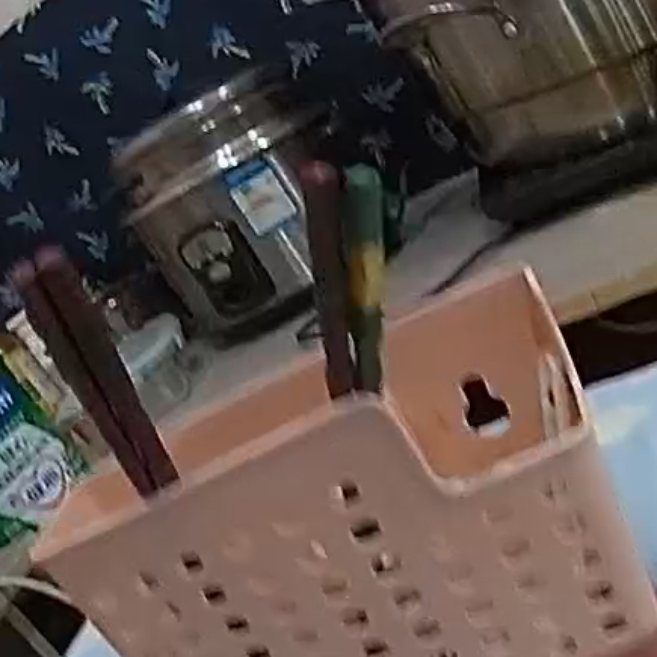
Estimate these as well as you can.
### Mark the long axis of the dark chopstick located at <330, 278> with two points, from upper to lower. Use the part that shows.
<319, 160> and <341, 397>

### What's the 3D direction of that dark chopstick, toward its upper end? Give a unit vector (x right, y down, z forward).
(-0.09, -0.80, -0.59)

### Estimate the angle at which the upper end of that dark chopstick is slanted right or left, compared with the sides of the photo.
5° left.

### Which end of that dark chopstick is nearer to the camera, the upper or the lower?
The upper end.

